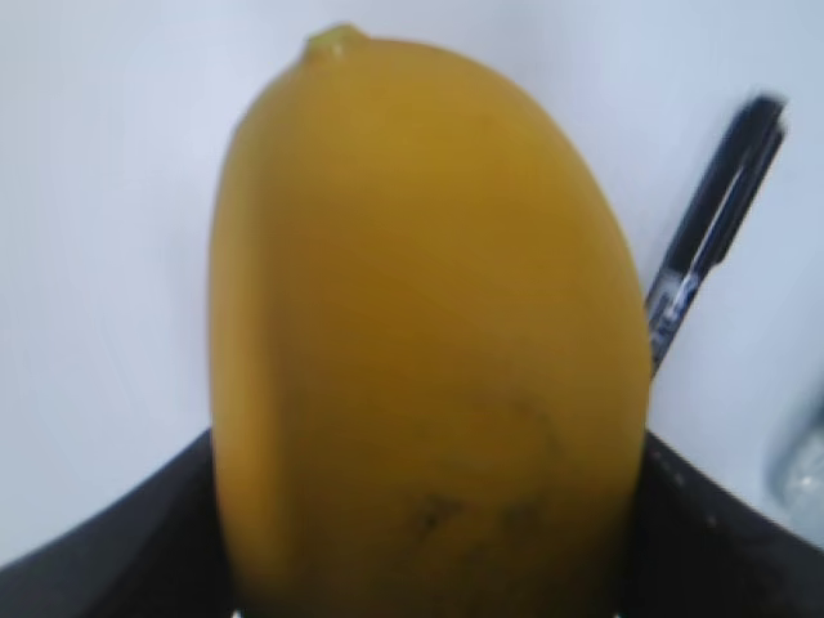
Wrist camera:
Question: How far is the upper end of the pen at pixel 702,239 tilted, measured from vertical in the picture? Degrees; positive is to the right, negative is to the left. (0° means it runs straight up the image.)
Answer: 26

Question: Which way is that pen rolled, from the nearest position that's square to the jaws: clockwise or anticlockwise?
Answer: Clockwise

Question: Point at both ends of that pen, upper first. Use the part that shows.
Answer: 773,97 and 639,367

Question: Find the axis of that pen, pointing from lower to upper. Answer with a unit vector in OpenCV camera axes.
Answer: [0.37, -0.90, -0.23]

